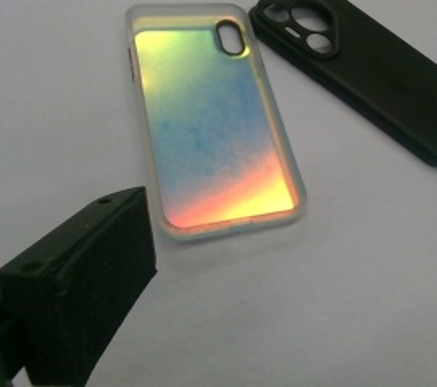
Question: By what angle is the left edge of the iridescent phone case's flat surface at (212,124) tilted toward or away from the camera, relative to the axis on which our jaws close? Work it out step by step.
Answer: Normal (right, down, forward): [0.06, -0.41, -0.91]
Line between the fingertips: [0.98, 0.00, -0.20]
Result: 14 degrees toward

